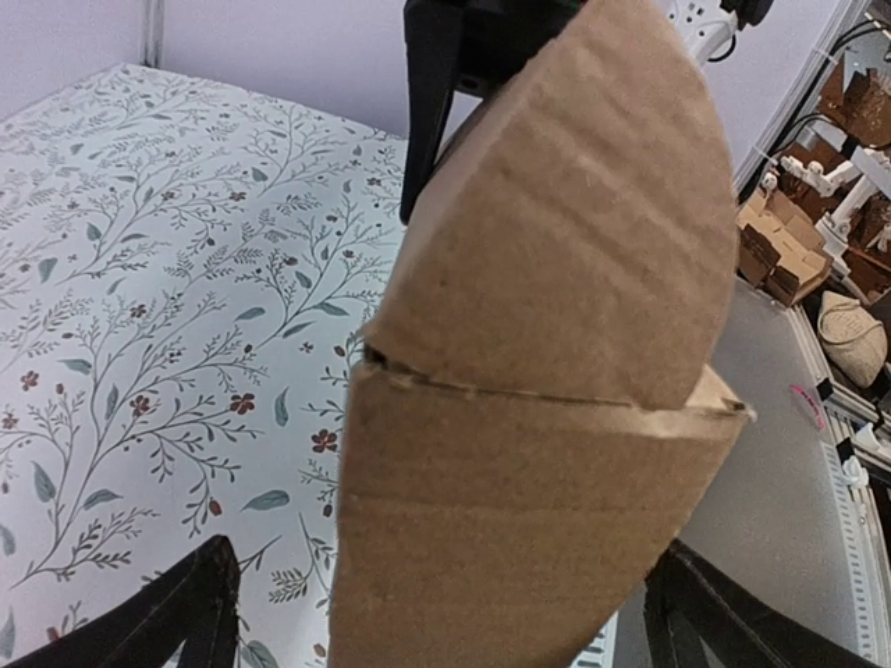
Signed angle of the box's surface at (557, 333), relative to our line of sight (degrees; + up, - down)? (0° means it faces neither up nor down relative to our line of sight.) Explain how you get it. Normal (right, down, forward): x=0.07, y=0.31, z=-0.95
Result: -19
